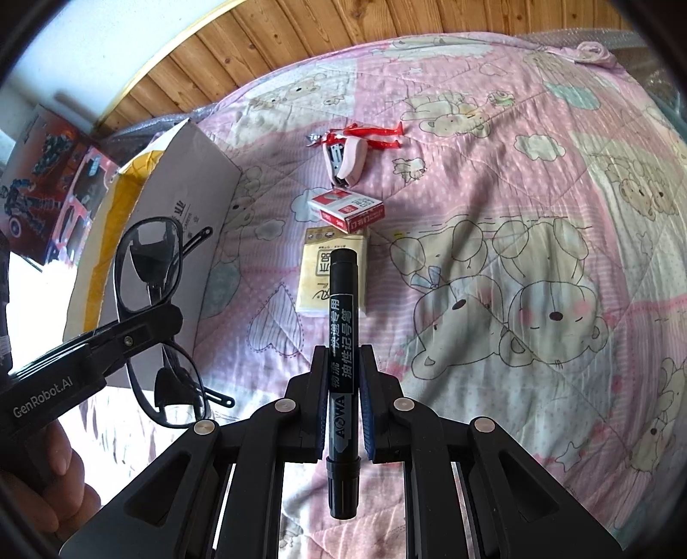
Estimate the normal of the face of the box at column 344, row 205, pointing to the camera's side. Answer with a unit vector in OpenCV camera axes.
x=-0.20, y=-0.76, z=-0.61
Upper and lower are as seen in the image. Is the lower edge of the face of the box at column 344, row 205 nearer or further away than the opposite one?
Nearer.
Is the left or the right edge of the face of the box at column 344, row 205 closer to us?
Right.
